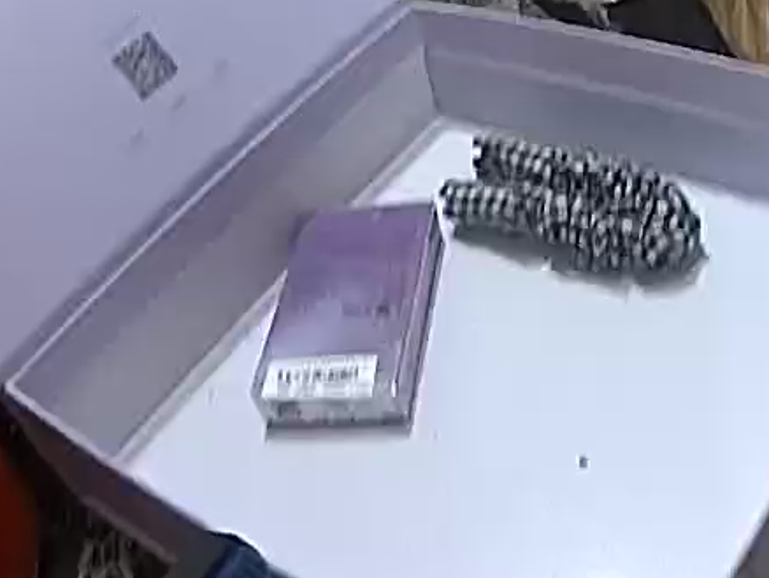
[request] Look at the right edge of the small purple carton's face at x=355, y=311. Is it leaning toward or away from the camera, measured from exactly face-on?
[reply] toward
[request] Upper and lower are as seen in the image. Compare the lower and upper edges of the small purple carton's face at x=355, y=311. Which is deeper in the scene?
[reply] upper
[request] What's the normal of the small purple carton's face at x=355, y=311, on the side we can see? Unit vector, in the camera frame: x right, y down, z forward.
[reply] x=-0.24, y=-0.70, z=-0.68
